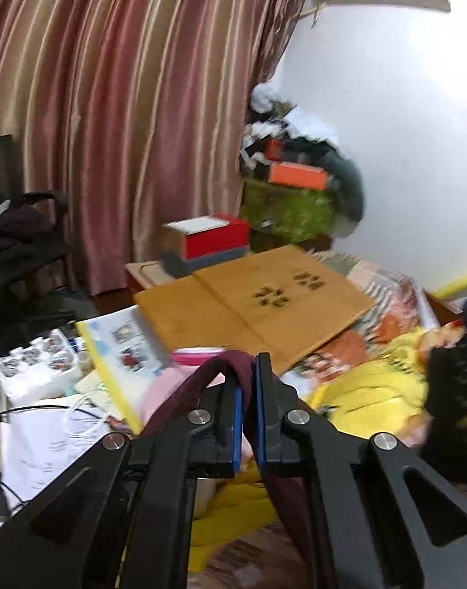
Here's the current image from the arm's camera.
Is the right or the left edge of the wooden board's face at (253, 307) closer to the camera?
Left.
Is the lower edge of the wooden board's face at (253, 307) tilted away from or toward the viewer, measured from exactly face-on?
Toward.
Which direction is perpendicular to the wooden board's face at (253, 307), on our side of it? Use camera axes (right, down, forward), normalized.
x=0.10, y=-0.78, z=-0.61
